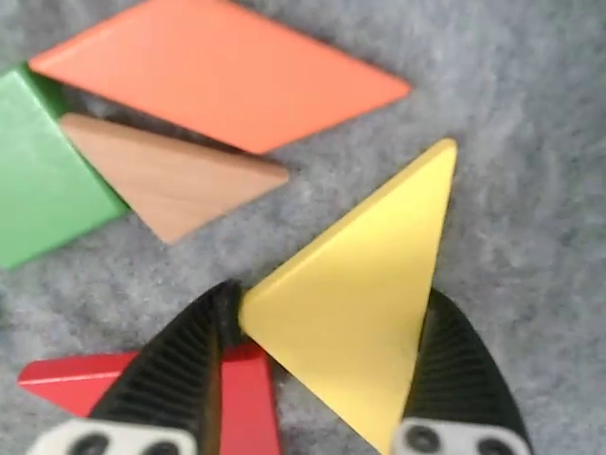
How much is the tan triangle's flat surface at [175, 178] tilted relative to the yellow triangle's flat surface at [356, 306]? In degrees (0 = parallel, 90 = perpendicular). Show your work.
Normal (right, down, forward): [0.05, 0.56, -0.83]
Other normal: [0.02, 0.44, -0.90]
Result: 8°

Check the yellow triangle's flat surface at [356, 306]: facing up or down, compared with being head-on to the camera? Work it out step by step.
Normal (right, down, forward): [0.02, 0.44, -0.90]
Result: Down

